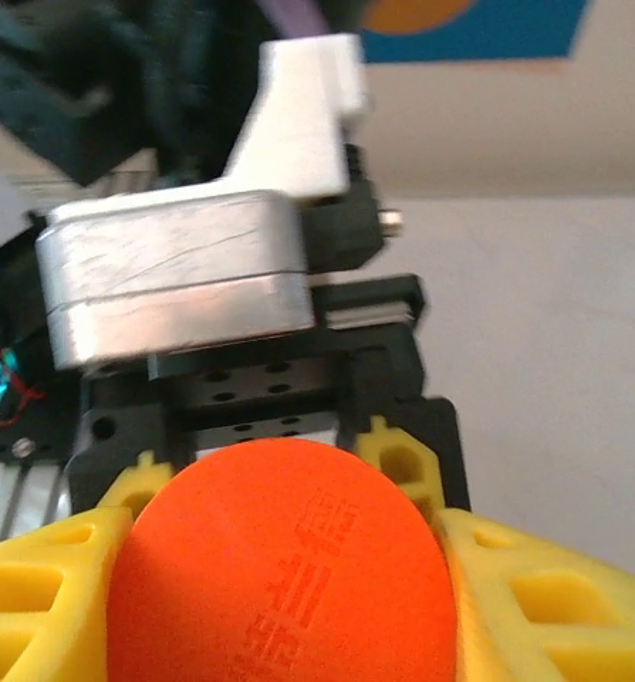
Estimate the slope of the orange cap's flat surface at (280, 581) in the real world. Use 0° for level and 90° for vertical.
11 degrees.

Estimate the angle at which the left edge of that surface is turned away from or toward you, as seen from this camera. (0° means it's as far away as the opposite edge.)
2 degrees toward.

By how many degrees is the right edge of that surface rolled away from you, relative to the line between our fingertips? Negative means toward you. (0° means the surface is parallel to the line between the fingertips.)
2

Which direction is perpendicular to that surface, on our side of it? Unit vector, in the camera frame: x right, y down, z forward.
x=0.09, y=-0.51, z=-0.86

